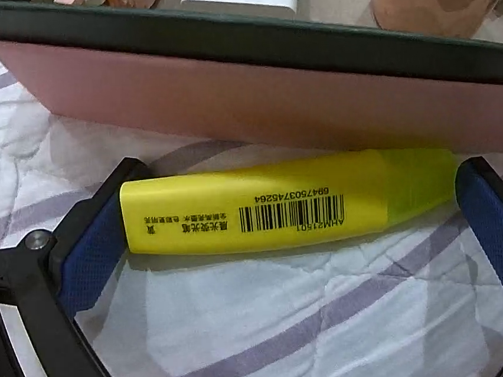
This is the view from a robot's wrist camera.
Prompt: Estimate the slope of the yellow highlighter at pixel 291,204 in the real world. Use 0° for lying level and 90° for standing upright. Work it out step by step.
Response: Ends: left 122,224; right 456,163
Axis, right to left (right, down, forward): [-0.99, 0.16, -0.01]
Up: [-0.03, -0.22, -0.98]
Result: 0 degrees

